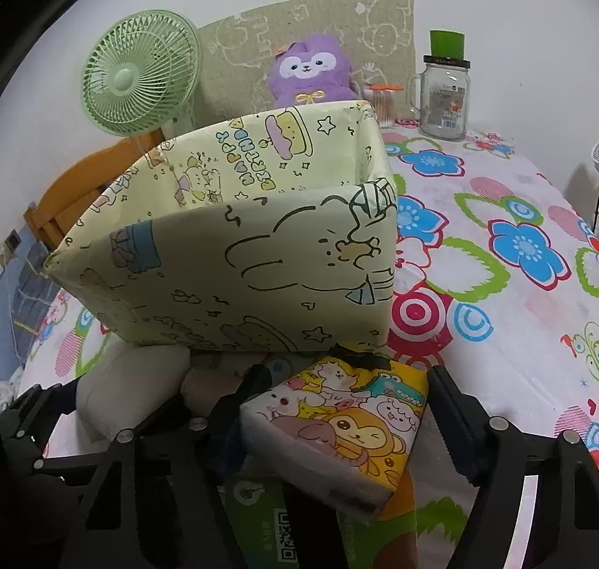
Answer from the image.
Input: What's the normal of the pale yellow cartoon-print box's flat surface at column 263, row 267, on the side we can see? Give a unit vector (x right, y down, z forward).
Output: [-0.08, 0.76, -0.65]
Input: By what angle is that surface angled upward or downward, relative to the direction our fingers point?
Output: downward by 38°
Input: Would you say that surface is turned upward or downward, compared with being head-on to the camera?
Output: downward
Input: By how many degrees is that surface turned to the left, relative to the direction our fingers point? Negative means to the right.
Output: -2
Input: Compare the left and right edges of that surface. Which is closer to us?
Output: the right edge
